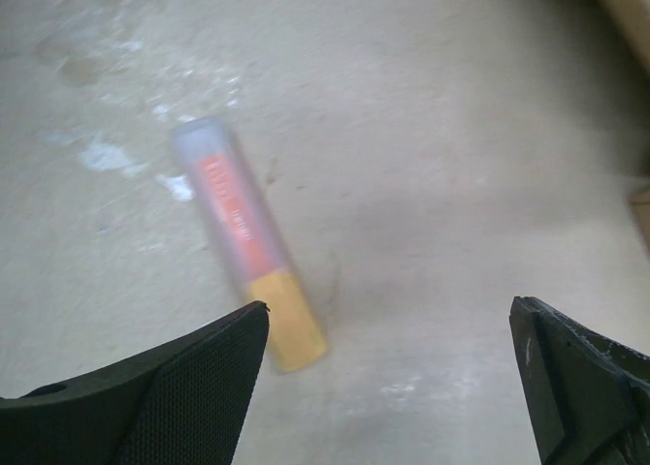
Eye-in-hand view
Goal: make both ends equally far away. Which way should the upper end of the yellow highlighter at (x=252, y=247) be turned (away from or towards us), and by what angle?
Turn it 7° towards us
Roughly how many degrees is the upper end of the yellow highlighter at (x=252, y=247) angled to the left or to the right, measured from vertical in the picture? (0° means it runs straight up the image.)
27° to the left
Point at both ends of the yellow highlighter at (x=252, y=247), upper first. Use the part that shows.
(x=190, y=121) and (x=311, y=363)
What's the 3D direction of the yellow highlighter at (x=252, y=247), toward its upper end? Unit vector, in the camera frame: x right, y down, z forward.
(-0.43, -0.90, 0.07)
